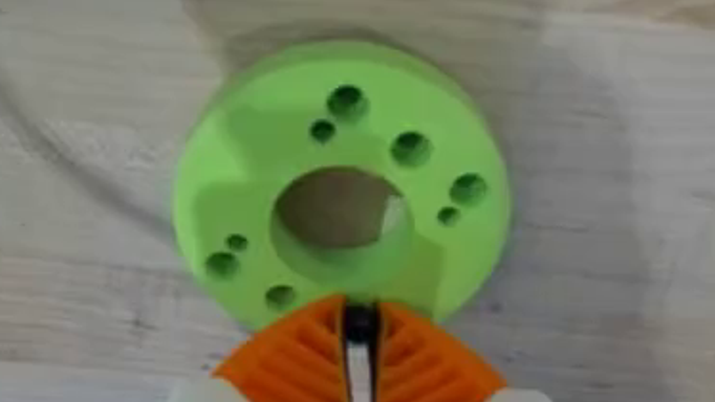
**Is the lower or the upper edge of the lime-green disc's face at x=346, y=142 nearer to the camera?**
upper

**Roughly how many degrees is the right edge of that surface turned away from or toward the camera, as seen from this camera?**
0°

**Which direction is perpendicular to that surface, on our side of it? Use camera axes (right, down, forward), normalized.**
x=0.02, y=0.47, z=-0.88

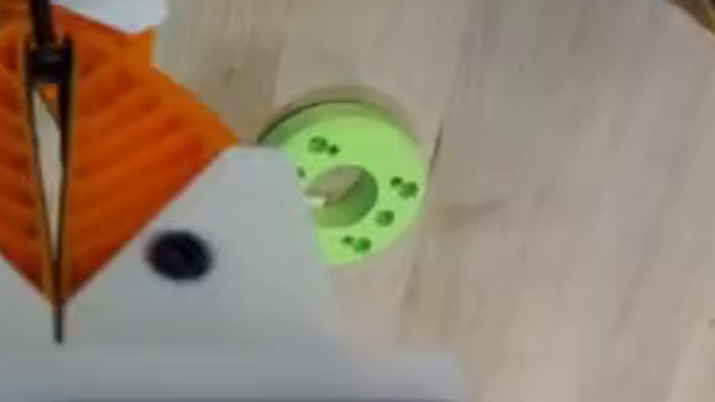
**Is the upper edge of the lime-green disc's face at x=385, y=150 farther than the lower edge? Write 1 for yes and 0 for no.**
0

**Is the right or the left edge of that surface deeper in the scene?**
right

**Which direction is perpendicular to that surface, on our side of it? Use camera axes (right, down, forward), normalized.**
x=0.36, y=0.54, z=-0.76

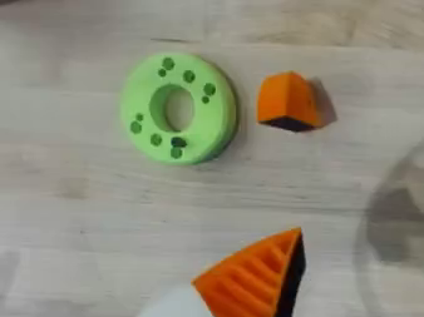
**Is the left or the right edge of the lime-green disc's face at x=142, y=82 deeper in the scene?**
left

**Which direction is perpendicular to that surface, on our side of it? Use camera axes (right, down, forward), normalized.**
x=-0.46, y=-0.01, z=-0.89

